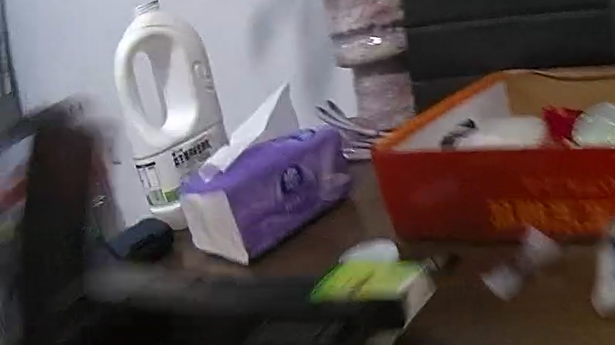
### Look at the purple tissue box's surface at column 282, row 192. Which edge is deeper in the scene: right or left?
Right.

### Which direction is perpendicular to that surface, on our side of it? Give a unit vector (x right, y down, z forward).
x=0.62, y=-0.01, z=-0.79

